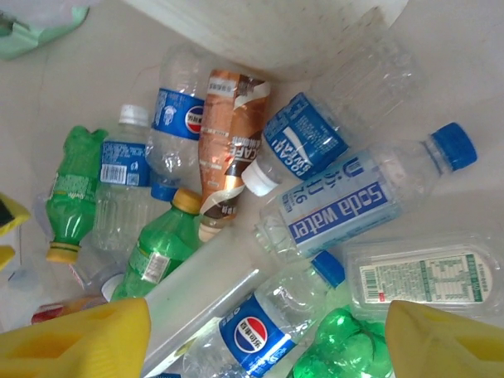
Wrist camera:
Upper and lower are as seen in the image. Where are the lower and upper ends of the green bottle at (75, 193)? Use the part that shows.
(64, 263) and (85, 126)
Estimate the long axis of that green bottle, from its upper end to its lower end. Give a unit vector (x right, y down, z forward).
(-0.07, 0.98, -0.19)
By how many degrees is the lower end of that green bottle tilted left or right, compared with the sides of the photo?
9° left
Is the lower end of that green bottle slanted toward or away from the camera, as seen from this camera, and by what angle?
7° toward
